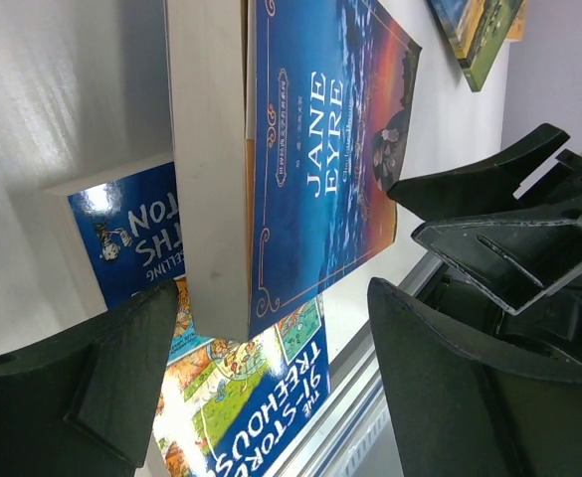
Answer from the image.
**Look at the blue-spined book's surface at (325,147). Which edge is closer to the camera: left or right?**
Left.

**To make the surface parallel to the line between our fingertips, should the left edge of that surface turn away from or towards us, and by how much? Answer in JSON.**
{"turn": "away", "degrees": 60}

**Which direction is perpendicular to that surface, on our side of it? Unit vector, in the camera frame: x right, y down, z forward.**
x=0.88, y=0.13, z=-0.46

